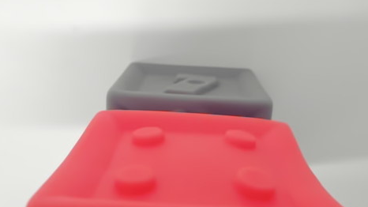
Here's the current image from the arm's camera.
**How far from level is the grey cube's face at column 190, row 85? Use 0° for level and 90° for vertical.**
88°

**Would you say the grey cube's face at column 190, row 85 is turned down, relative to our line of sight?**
No

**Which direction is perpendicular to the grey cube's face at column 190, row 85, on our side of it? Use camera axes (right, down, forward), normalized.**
[0.04, -0.95, -0.30]

